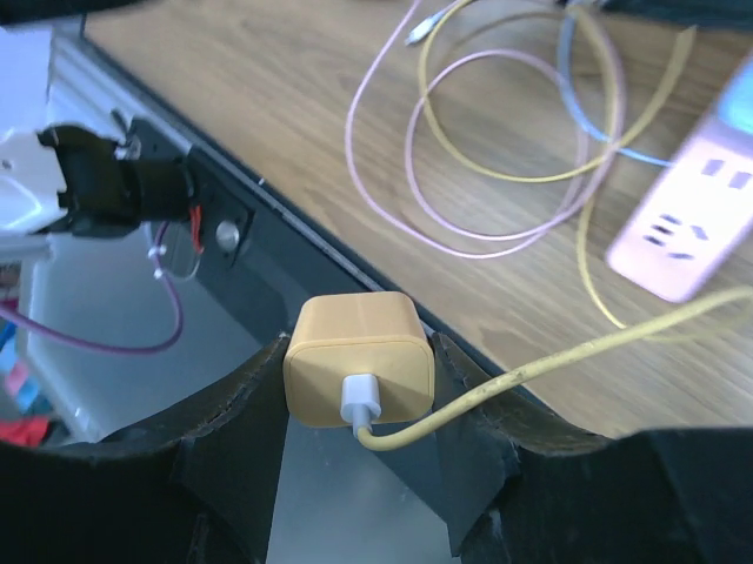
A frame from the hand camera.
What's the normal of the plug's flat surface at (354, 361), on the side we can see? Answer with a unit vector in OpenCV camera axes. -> x=0.08, y=0.29, z=-0.95
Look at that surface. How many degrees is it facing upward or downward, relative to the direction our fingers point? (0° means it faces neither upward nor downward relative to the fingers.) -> Up by 32°.
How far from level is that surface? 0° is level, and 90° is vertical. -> 38°.
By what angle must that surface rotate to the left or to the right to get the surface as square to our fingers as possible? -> Turn it left by 6°.
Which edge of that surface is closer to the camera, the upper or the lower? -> Upper.
